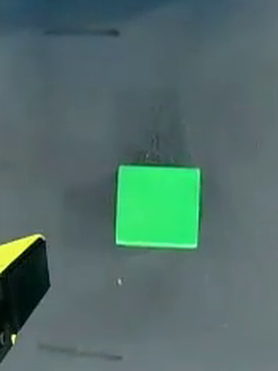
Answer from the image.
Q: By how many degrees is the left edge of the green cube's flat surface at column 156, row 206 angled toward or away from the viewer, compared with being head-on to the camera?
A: 2 degrees away
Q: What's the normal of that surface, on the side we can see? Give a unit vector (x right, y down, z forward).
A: (-0.09, -0.03, -1.00)
